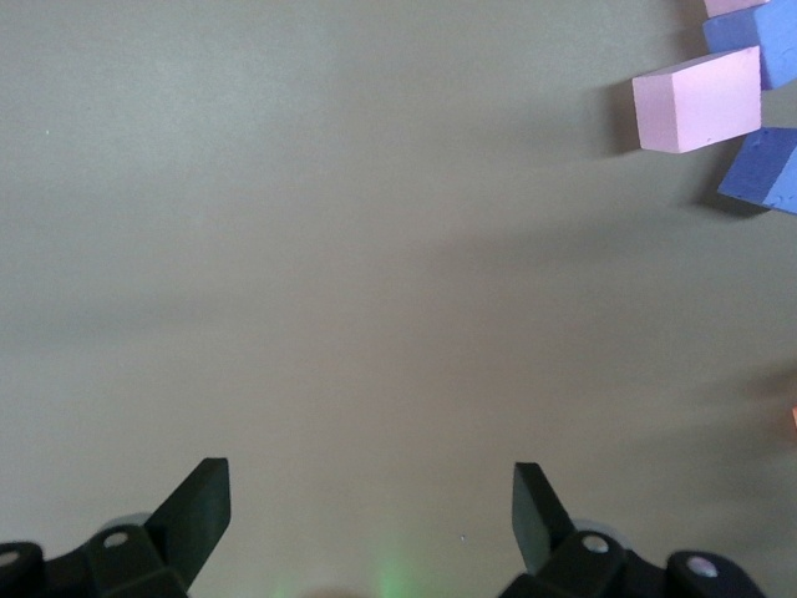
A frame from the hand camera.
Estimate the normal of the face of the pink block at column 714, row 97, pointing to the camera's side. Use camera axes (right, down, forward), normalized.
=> (0.03, 0.35, -0.93)
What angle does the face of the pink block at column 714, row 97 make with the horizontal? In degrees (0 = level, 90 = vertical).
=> 1 degree.
